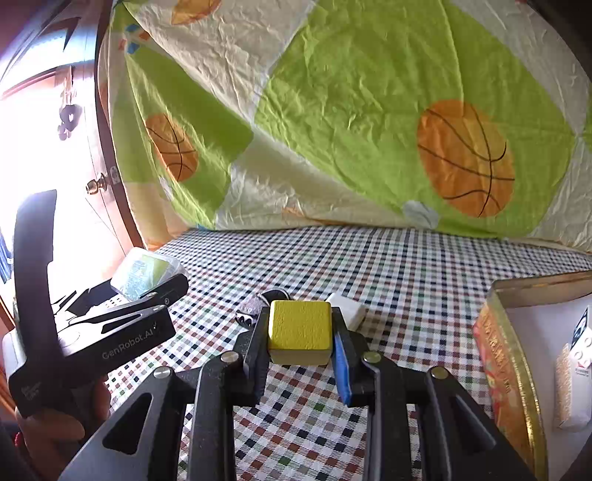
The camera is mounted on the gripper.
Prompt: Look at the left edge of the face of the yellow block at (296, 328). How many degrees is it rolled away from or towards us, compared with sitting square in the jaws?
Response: Away by 4°

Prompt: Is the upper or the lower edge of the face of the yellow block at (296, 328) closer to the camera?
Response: Lower

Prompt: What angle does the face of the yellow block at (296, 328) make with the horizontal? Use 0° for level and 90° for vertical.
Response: 19°

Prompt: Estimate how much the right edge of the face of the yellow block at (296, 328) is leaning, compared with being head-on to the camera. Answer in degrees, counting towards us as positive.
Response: 4

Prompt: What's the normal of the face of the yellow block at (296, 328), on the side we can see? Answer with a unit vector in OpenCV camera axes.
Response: [-0.07, -0.71, -0.70]

